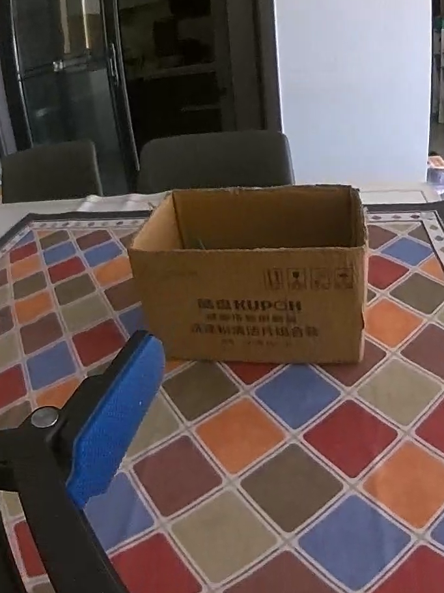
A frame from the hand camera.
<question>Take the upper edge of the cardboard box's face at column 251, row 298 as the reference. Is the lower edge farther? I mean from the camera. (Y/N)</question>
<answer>Y</answer>
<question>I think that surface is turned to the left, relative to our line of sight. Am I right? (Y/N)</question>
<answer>Y</answer>
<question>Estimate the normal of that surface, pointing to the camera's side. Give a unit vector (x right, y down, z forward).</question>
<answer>x=-0.22, y=0.63, z=-0.74</answer>
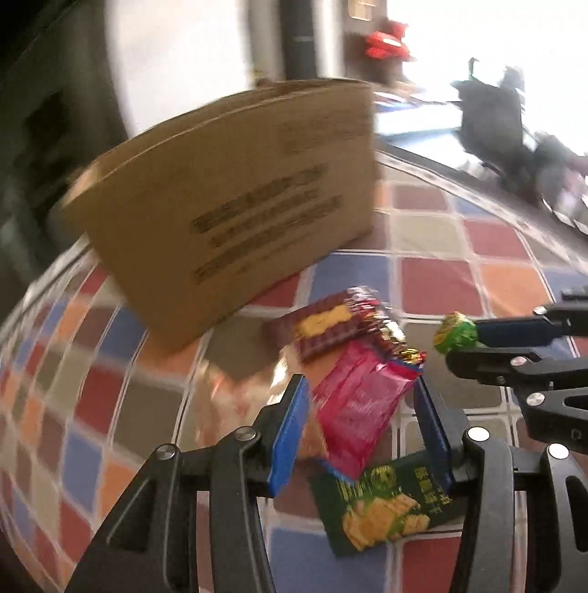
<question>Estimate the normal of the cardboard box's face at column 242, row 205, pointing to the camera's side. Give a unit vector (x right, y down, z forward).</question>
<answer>x=0.53, y=0.57, z=-0.63</answer>
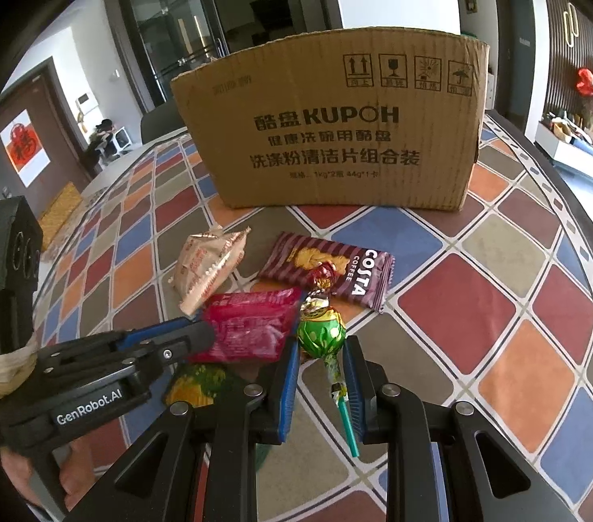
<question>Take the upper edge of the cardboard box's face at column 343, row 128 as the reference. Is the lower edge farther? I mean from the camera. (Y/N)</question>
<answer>Y</answer>
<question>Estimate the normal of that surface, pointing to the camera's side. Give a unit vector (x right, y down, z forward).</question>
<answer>x=-0.24, y=0.80, z=-0.55</answer>
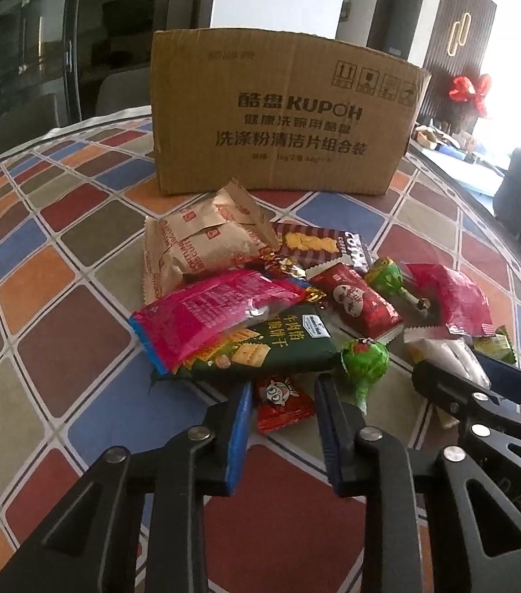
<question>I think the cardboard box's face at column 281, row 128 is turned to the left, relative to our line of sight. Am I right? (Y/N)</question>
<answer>N</answer>
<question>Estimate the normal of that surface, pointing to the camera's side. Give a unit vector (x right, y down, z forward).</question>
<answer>x=0.16, y=0.79, z=-0.60</answer>
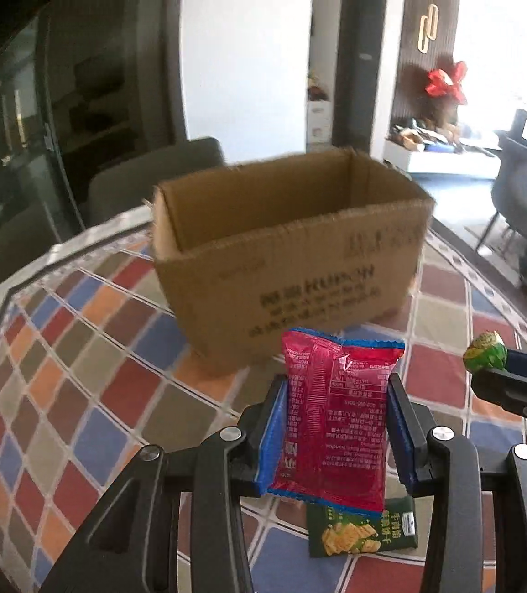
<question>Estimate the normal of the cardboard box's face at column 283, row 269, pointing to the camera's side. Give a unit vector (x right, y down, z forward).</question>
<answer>x=0.28, y=0.67, z=-0.69</answer>
